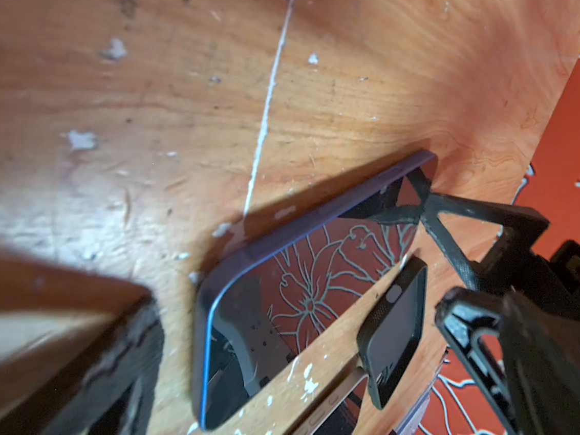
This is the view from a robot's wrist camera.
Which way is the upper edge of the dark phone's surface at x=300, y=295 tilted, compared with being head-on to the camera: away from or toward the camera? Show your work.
Normal (right, down, forward): x=0.67, y=0.49, z=-0.56
Result: Toward the camera.
